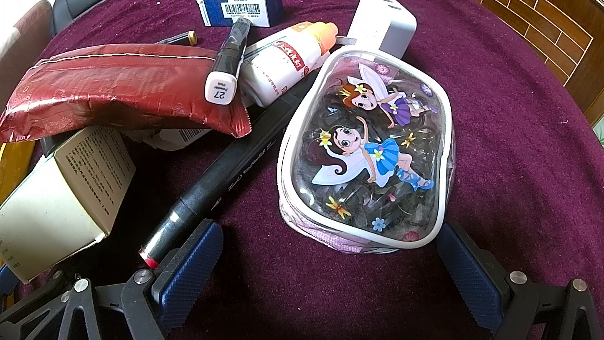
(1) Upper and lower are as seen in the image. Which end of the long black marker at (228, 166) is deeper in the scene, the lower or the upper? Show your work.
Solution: Ends: upper (319, 74); lower (146, 264)
Axis, lower to upper (right, down, forward): x=0.61, y=-0.73, z=0.30
Result: Upper
